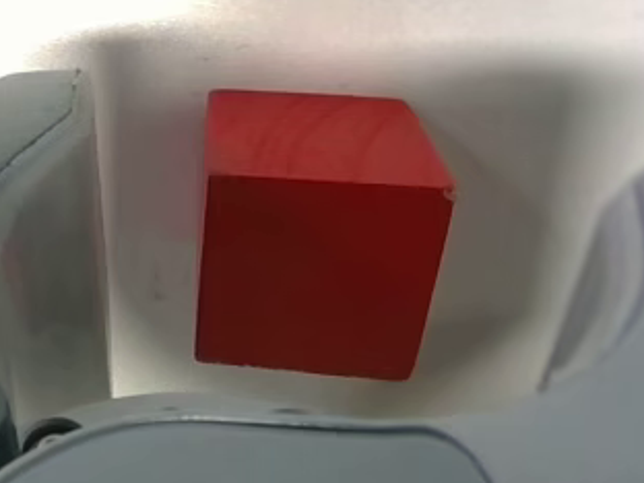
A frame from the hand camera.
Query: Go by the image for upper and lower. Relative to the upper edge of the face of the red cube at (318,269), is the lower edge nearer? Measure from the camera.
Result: No
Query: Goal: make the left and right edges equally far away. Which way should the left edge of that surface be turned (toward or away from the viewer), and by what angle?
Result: Turn it away from the viewer by 8°
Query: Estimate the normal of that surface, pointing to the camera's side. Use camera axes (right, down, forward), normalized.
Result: [0.12, 0.49, -0.86]
